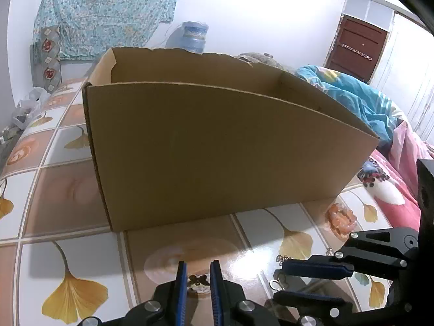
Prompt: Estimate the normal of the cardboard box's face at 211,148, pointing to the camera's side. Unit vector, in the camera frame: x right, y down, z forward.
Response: [0.34, 0.66, -0.67]

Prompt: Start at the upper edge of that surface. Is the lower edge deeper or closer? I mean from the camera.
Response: deeper

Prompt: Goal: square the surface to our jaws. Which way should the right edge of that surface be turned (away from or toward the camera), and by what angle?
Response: turn it 16° toward the camera

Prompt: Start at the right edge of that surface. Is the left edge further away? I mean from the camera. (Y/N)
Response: N

